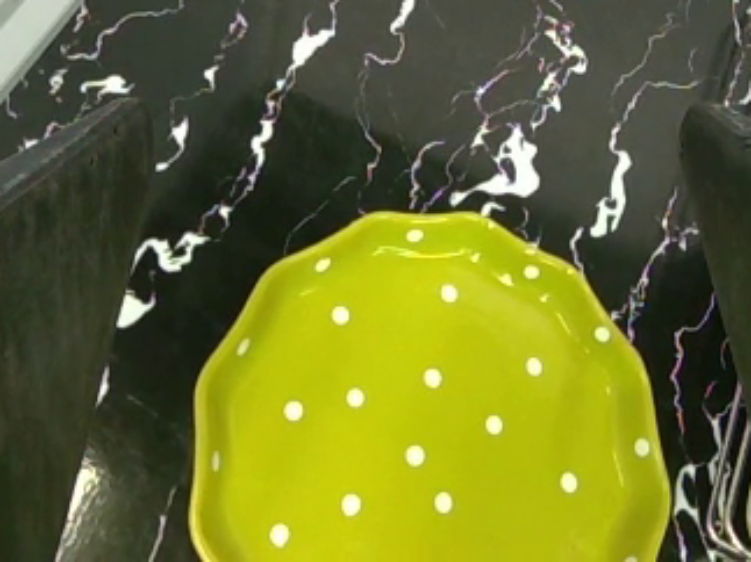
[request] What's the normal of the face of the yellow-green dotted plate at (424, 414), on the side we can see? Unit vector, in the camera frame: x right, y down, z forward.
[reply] [0.24, -0.27, -0.93]
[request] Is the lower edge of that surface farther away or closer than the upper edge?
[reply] closer
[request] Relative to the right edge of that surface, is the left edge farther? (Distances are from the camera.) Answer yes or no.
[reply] no
